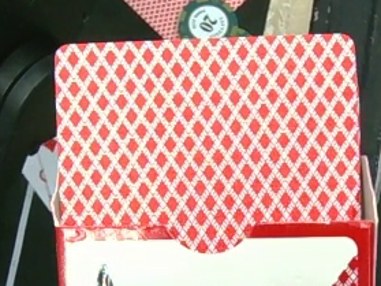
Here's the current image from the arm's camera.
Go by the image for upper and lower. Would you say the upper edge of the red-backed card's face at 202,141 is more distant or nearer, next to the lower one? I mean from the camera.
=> More distant
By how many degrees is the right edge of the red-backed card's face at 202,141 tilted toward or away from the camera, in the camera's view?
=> 5 degrees toward the camera
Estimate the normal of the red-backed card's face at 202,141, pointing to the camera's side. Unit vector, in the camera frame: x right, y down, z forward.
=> (-0.10, -0.25, -0.96)
